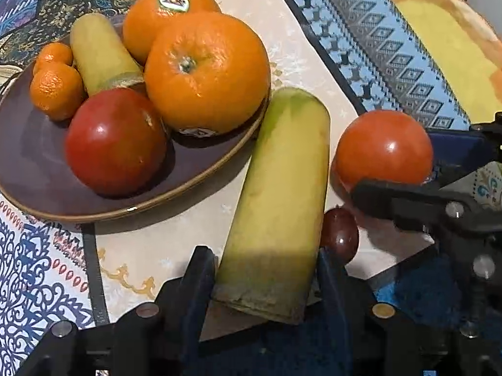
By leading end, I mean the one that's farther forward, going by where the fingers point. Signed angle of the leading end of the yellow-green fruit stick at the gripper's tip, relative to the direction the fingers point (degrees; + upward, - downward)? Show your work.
Ends: upper (303, 89); lower (254, 318)
Axis, lower to upper (right, down, forward): x=0.23, y=-0.83, z=0.50
Fingers: x=0.05, y=-0.30, z=0.95
Result: 41
